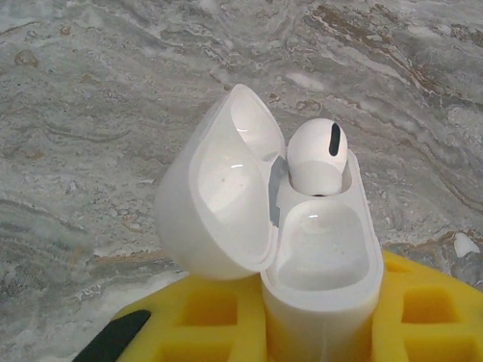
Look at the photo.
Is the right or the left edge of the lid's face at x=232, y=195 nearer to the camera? Left
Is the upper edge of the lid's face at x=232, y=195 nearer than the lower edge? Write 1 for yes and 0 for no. 0
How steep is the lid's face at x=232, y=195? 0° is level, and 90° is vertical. 36°
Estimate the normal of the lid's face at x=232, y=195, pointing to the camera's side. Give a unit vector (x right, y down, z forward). [0.68, -0.37, -0.63]
